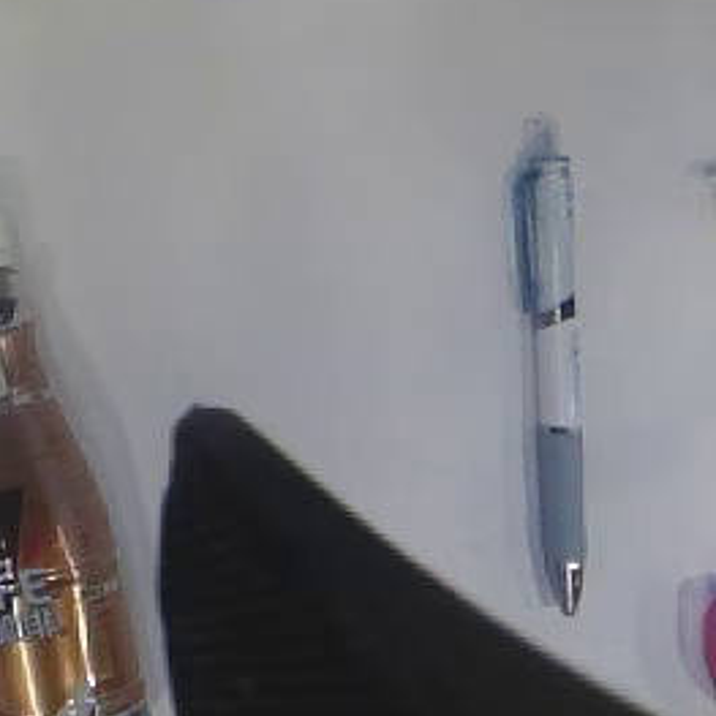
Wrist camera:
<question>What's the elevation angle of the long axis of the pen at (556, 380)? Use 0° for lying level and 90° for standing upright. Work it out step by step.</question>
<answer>Ends: lower (566, 613); upper (546, 159)
Axis, upper to lower (right, down, forward): x=0.00, y=1.00, z=0.01
Up: x=0.35, y=0.01, z=-0.94
Result: 0°.</answer>
